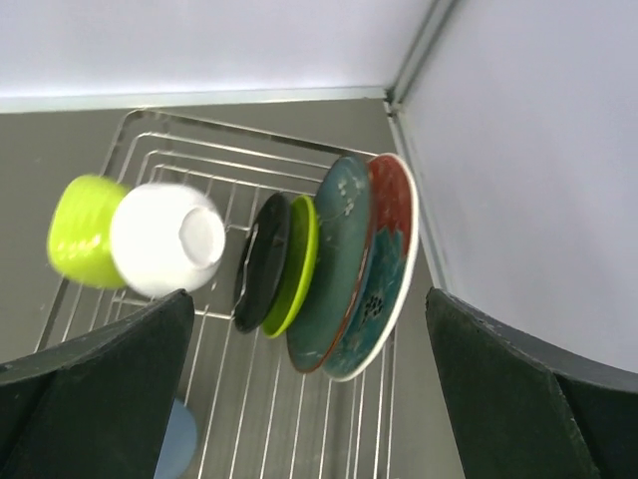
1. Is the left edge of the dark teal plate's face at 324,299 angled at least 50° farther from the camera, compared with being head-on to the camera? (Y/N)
Y
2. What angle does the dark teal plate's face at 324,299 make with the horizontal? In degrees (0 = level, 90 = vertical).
72°
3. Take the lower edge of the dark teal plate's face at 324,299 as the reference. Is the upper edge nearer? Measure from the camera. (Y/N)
N
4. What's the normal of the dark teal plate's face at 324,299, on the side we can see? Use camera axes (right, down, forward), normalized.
x=-0.88, y=-0.26, z=-0.39
